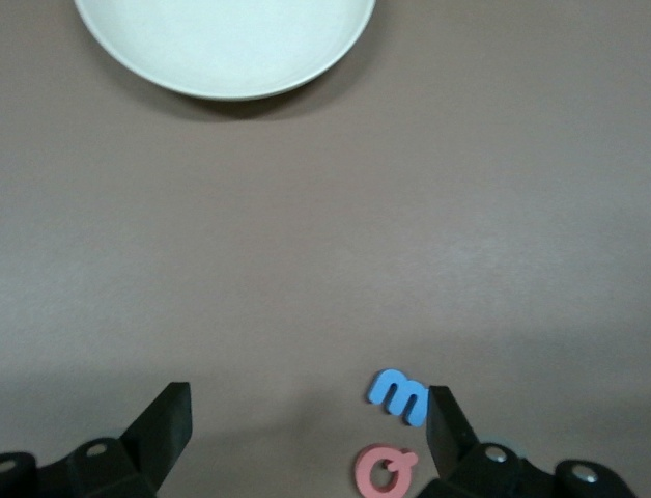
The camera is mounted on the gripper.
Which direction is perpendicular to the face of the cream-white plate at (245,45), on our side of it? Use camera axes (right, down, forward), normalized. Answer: x=0.08, y=-0.19, z=-0.98
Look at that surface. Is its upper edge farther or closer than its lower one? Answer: Farther.
